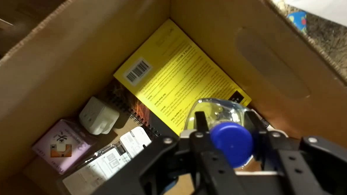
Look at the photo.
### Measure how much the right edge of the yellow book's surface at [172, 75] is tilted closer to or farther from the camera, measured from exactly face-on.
farther by 1°

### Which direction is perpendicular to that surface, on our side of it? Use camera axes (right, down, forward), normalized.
x=0.02, y=-0.05, z=-1.00

